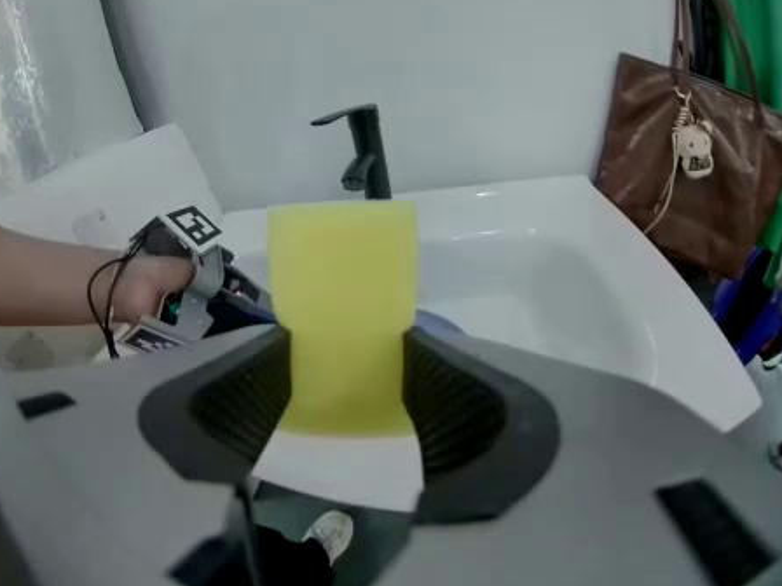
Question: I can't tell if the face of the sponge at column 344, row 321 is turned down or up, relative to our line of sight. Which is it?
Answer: Down.

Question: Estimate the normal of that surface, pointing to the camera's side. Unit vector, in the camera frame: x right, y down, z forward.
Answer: x=0.11, y=0.26, z=-0.96

